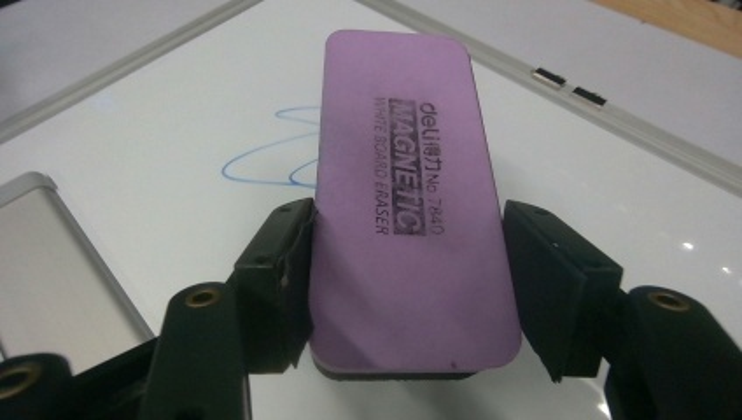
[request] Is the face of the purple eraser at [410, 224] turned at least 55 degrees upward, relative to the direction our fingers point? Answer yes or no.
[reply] No.
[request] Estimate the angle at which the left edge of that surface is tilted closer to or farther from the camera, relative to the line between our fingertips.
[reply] Closer to the camera by 2 degrees.
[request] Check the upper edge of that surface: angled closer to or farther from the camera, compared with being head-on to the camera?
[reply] Farther from the camera.
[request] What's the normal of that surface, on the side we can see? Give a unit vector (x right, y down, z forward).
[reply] (0.05, -0.45, -0.89)
